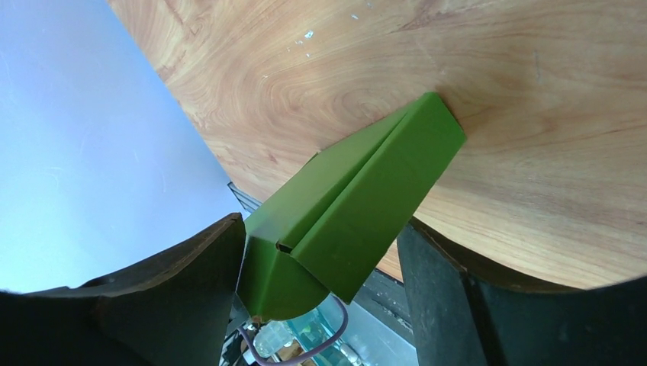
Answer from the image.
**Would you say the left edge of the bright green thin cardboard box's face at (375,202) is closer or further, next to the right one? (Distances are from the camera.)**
closer

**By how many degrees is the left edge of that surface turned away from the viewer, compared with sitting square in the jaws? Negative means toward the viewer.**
-21

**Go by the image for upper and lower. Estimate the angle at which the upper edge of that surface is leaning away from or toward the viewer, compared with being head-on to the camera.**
away from the viewer by 2°

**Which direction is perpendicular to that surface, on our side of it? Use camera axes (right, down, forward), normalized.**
(0.35, -0.08, -0.93)

